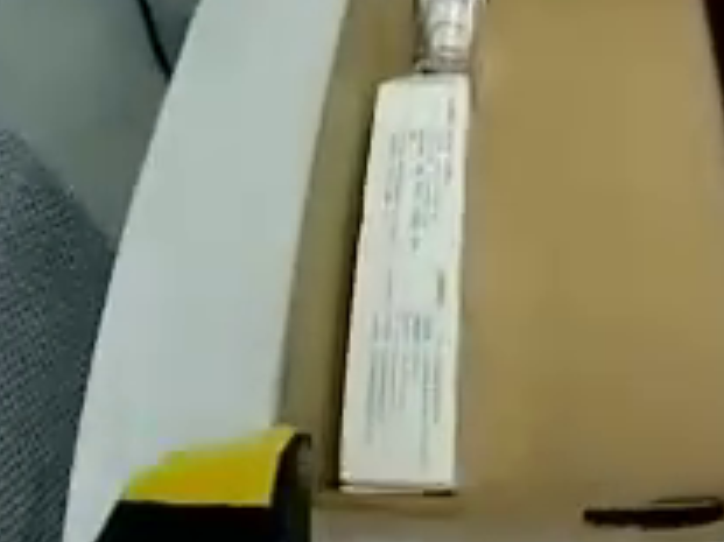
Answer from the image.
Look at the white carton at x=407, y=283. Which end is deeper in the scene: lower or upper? Upper
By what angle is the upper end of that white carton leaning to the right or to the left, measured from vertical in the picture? Right by 4 degrees
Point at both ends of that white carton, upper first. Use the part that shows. x=425, y=75 and x=395, y=491
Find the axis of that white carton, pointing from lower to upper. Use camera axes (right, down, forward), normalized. [0.10, -0.92, 0.37]
